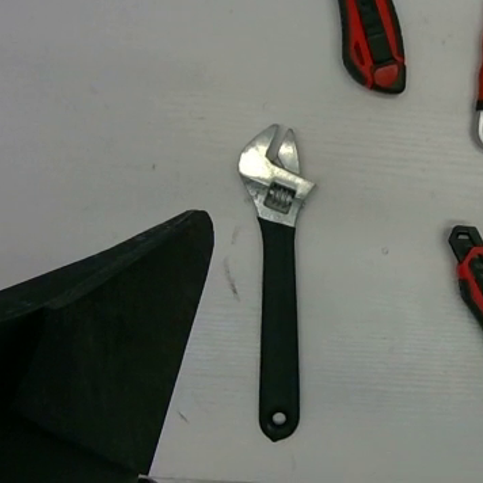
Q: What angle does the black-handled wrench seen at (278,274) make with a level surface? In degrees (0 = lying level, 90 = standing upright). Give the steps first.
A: Ends: lower (282,439); upper (274,125)
Axis, upper to lower (right, down, forward): x=0.04, y=1.00, z=0.07
Up: x=-0.17, y=0.04, z=-0.98
Result: 2 degrees.
